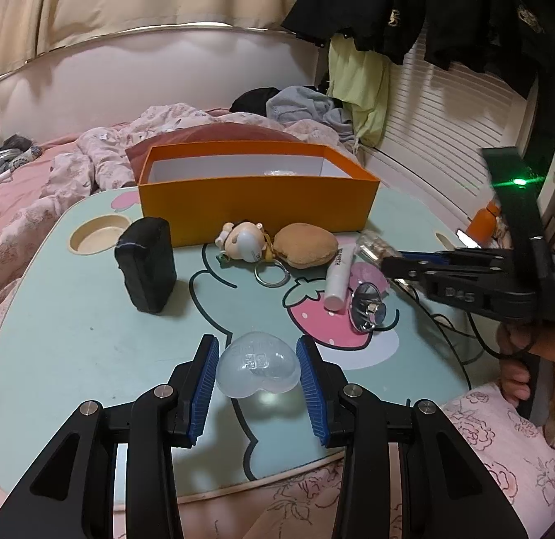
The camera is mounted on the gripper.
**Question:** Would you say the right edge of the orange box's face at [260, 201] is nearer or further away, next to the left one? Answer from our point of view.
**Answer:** Further away

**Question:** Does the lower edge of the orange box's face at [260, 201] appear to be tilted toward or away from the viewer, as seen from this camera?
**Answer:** Away

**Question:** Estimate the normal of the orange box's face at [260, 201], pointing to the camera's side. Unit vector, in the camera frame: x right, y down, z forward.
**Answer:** (0.31, 0.68, -0.66)

